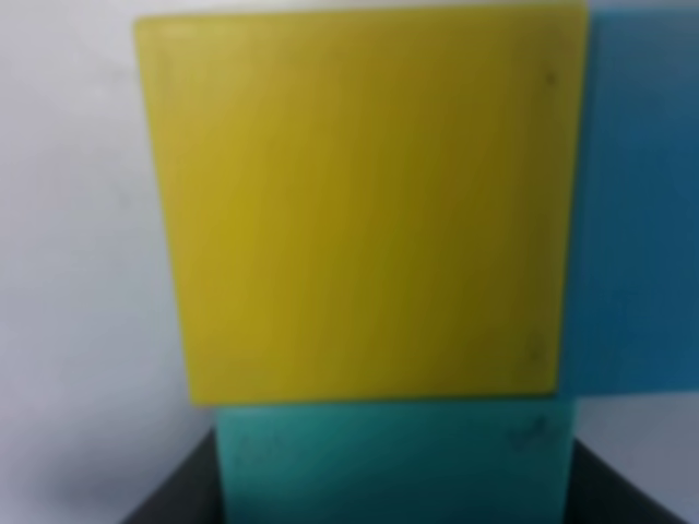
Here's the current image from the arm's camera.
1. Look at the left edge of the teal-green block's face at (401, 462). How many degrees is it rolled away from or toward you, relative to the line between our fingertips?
1° toward
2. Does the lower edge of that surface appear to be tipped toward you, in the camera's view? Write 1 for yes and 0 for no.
0
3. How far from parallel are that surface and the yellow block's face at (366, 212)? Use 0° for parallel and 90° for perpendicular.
1°
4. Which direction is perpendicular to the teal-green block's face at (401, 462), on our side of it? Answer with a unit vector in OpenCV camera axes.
x=0.02, y=0.33, z=-0.94
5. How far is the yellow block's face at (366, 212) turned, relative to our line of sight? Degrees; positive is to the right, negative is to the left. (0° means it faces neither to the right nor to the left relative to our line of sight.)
4
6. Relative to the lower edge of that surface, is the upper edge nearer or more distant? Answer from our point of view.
Nearer
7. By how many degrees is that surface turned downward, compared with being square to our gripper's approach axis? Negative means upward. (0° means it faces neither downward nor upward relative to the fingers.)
-3
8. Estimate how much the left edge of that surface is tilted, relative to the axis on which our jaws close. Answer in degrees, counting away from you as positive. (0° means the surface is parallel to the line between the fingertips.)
-2
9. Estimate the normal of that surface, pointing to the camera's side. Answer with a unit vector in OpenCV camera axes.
x=0.04, y=0.33, z=-0.94
